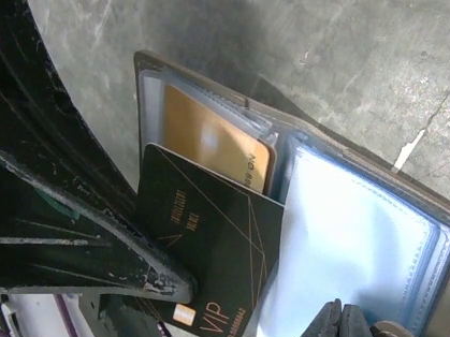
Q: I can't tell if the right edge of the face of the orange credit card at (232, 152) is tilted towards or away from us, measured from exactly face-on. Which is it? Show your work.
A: Normal (right, down, forward): [-0.77, 0.19, -0.62]
Result: Towards
